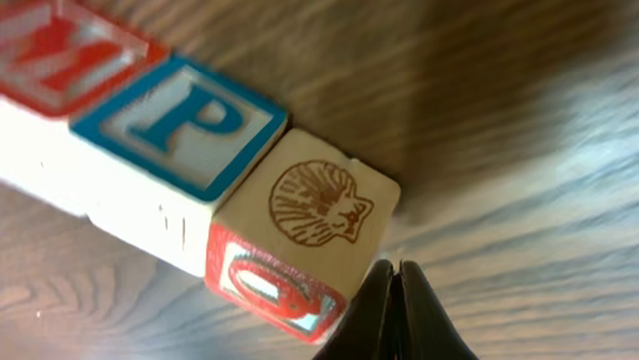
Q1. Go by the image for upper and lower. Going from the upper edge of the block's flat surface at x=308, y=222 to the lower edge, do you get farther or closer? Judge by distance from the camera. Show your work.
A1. Normal (right, down, forward): (0.20, -0.47, -0.86)
Result: closer

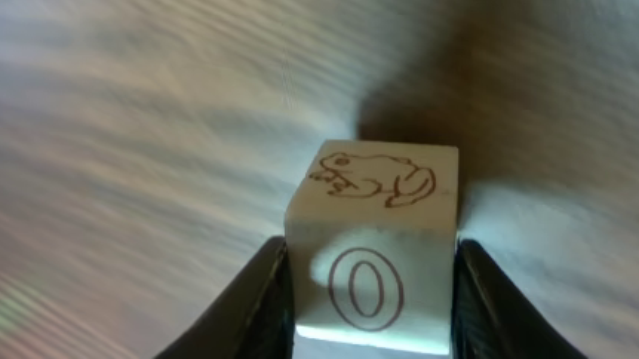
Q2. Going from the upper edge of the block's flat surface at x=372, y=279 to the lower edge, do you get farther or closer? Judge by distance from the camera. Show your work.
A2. Normal (right, down, forward): (-0.24, 0.37, -0.90)
Result: farther

